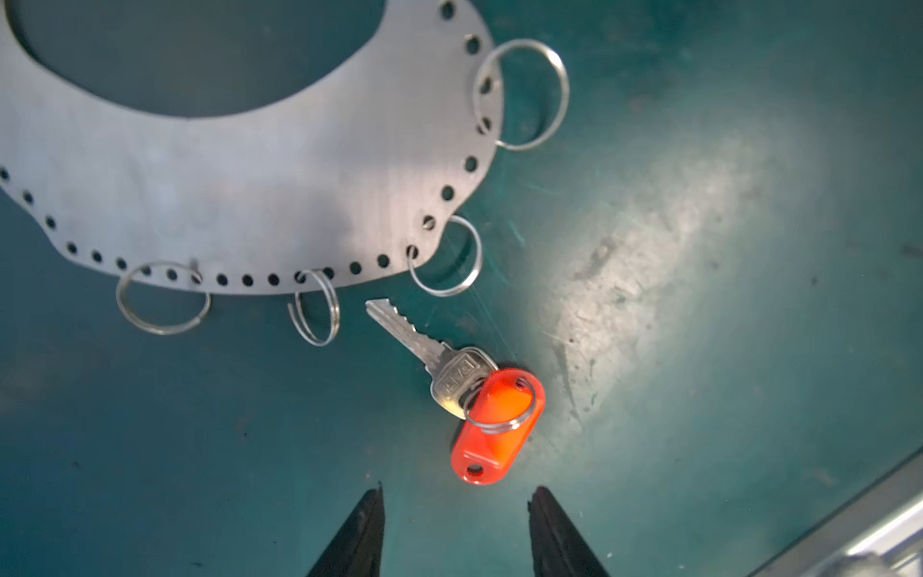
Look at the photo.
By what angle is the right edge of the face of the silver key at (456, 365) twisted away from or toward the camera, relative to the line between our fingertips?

14 deg toward the camera.

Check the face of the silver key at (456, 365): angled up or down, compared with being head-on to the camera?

Down.

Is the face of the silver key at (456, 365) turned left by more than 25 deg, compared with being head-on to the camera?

No.

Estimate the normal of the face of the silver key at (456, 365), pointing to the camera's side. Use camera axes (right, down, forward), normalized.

(-0.20, 0.11, -0.97)

